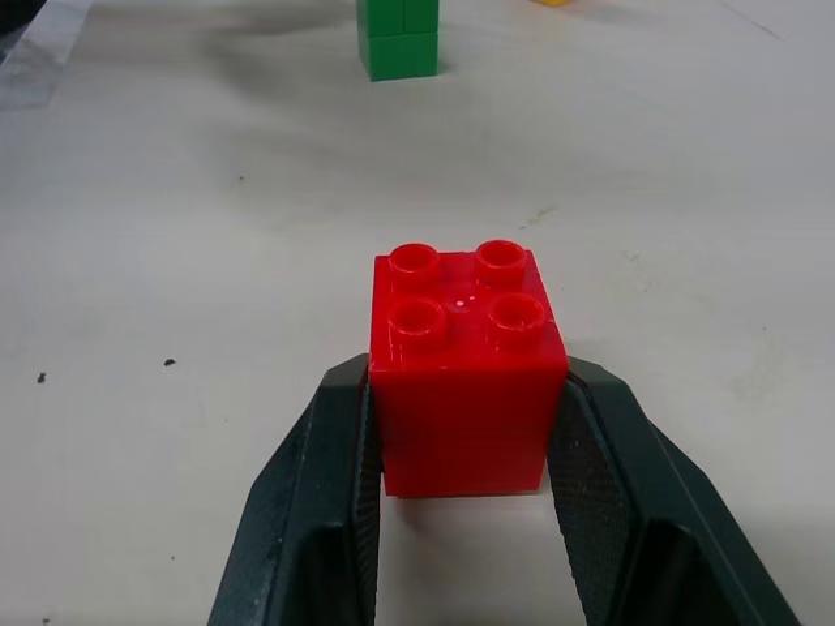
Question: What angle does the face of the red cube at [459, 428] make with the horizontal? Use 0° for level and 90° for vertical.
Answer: 82°

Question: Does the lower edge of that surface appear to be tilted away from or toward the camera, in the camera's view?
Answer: Away

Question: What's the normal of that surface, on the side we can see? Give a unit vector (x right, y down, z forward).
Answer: (0.06, 0.64, -0.76)

